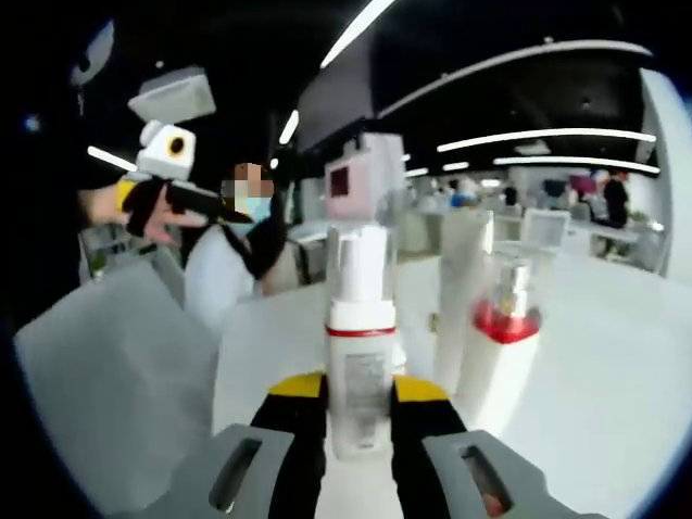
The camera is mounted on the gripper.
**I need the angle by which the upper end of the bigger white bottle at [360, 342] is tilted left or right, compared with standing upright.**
7° right.

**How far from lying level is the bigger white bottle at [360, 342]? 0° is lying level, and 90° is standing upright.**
78°.

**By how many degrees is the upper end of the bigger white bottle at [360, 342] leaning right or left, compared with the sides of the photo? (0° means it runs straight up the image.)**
1° right.

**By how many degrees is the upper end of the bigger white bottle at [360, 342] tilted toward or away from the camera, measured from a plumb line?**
9° away.

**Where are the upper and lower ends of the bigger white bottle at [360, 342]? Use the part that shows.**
[361, 222] and [359, 460]

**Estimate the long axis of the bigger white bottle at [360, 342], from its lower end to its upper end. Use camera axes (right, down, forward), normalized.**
[0.01, -1.00, -0.05]

